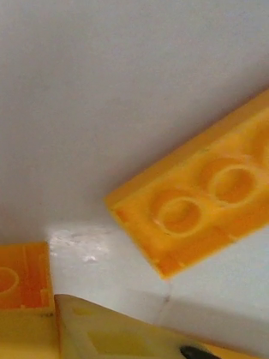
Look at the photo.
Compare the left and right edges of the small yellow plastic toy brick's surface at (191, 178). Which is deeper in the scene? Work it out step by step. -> Normal (right, down, forward): x=0.22, y=0.30, z=-0.93
Result: Right
